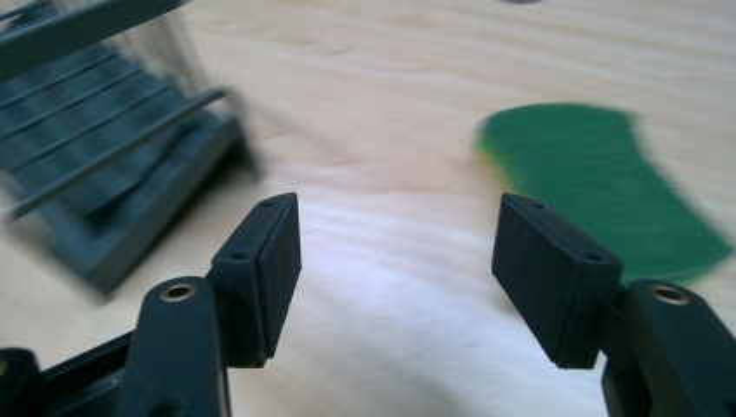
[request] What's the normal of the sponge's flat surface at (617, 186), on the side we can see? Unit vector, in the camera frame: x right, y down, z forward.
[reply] (-0.07, -0.63, -0.77)
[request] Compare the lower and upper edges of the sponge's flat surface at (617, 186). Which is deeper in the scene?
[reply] the upper edge
